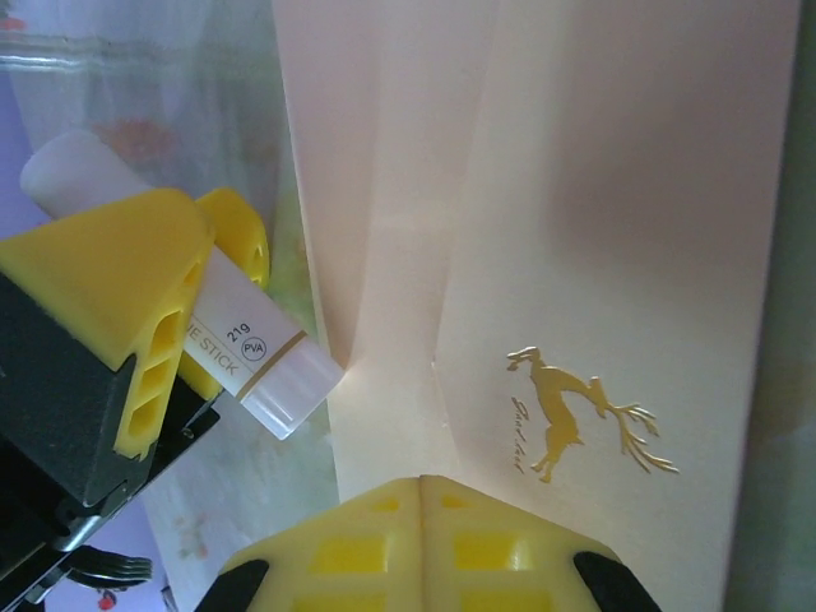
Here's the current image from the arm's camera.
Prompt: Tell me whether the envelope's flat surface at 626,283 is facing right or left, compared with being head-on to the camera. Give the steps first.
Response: Normal (right, down, forward): x=-0.73, y=0.21, z=-0.65
Result: left

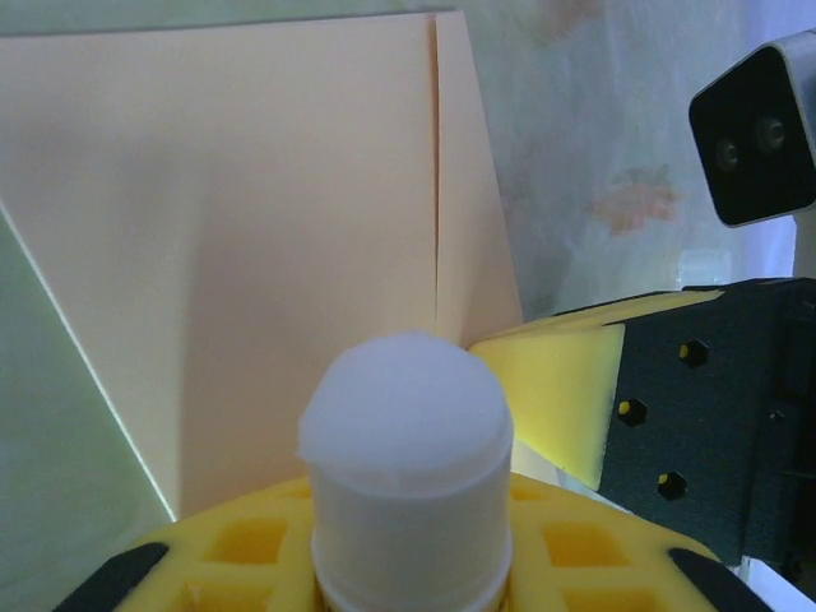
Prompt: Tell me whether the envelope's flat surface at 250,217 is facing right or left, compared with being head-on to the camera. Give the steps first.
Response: Normal (right, down, forward): x=0.75, y=0.02, z=-0.66
Result: right

